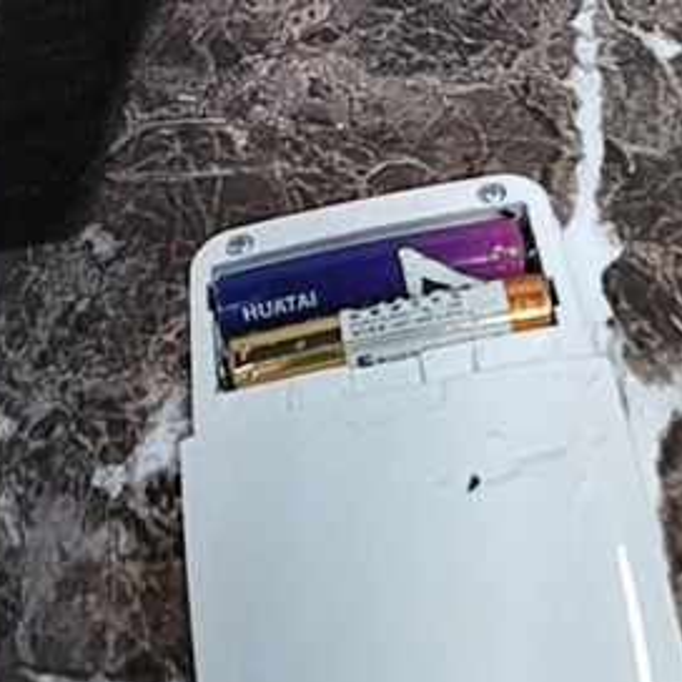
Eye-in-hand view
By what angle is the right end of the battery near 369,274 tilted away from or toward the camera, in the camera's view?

5 degrees toward

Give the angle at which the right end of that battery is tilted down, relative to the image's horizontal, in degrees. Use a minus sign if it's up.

-13

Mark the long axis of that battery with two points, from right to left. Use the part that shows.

526,243 and 214,313

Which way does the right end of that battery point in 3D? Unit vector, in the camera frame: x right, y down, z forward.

[0.97, -0.22, -0.13]

